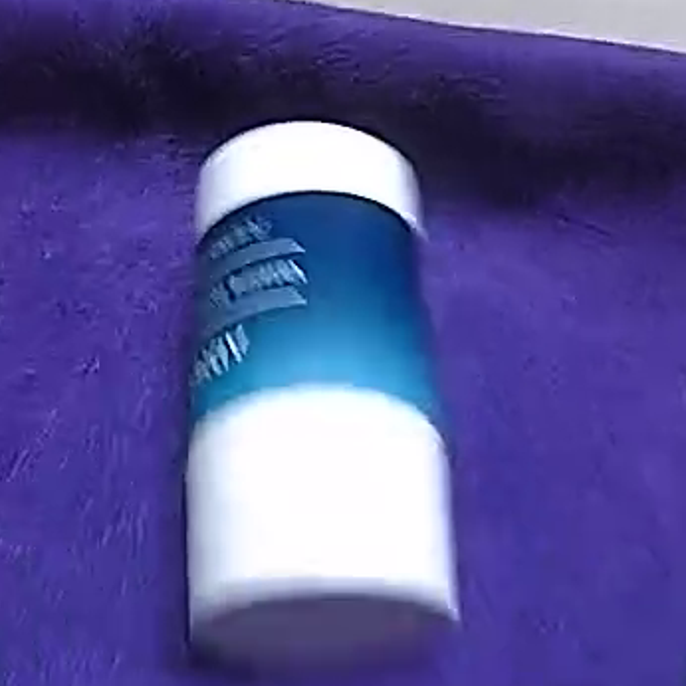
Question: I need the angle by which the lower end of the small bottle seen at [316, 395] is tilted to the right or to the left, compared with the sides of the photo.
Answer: 1 deg to the left

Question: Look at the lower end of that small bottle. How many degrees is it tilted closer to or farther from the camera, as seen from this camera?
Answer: 31 deg closer to the camera

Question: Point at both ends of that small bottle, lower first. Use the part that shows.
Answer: [314, 667] and [319, 123]

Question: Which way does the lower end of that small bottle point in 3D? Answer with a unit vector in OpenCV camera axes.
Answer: [0.00, 0.85, -0.53]

